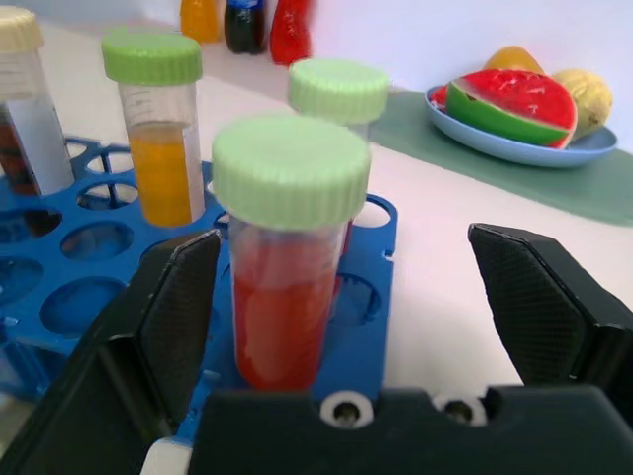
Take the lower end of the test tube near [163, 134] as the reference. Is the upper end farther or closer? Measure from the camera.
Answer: Closer
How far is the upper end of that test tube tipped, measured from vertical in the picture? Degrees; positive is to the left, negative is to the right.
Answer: 8
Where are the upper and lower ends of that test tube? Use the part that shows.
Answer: [149, 30] and [176, 226]
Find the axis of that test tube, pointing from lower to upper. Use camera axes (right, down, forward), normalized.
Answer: x=0.12, y=-0.74, z=-0.67
